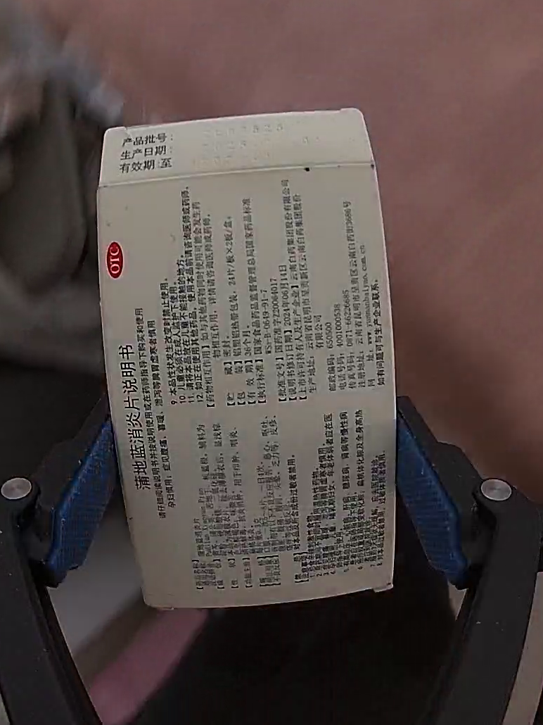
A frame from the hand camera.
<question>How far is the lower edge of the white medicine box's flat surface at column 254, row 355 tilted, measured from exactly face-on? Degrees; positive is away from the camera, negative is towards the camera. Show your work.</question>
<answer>Normal (right, down, forward): (0.04, 0.09, -1.00)
Result: 4</answer>
